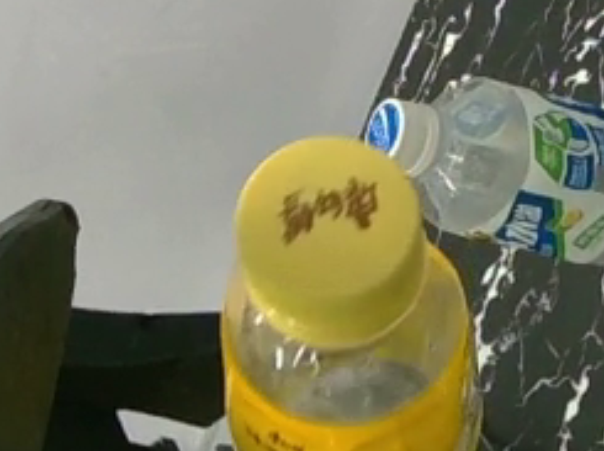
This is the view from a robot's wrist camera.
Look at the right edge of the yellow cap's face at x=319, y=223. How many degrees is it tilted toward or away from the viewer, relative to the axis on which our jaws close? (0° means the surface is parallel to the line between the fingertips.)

0°.

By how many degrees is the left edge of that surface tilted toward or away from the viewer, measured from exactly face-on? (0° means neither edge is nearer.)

Away from the viewer by 2°.

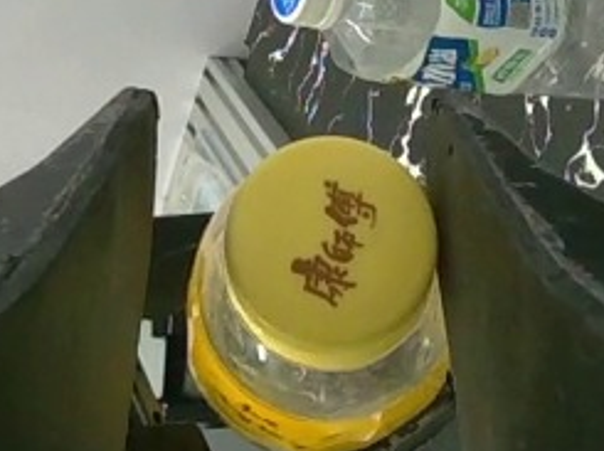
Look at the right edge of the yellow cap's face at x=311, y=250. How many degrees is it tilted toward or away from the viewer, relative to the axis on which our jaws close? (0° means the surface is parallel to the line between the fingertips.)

Toward the viewer by 1°.

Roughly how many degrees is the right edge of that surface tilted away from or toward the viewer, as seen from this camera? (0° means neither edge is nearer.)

Toward the viewer by 1°.

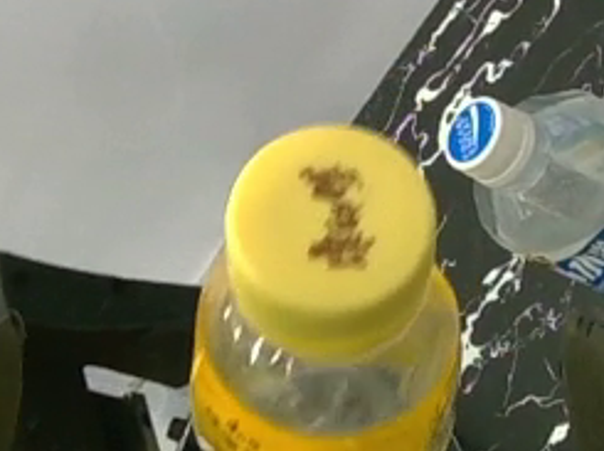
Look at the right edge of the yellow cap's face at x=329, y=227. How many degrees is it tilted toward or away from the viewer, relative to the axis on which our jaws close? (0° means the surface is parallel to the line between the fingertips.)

Toward the viewer by 6°.

